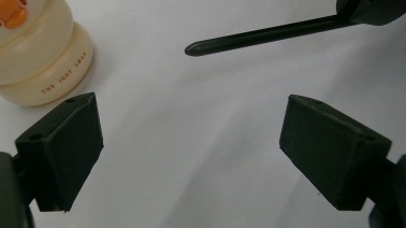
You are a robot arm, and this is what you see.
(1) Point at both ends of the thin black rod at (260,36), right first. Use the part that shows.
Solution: (355,17) and (185,52)
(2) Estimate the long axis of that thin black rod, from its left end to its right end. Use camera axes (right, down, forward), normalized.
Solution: (0.96, -0.22, 0.20)
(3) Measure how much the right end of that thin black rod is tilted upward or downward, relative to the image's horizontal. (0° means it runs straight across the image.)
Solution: 12 deg up.
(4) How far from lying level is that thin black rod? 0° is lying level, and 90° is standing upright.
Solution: 12 deg.
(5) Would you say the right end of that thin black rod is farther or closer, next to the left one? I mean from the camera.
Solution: Farther.
